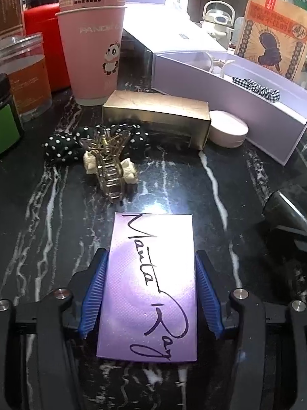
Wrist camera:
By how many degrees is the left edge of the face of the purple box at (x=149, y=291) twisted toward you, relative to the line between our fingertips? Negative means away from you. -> 1
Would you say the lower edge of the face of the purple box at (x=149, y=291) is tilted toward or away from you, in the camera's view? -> toward
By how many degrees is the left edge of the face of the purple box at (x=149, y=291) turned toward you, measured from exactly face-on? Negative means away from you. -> 2
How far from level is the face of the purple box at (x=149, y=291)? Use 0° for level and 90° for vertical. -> 2 degrees
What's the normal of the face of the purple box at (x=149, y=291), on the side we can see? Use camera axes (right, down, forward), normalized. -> [0.04, -0.57, -0.82]
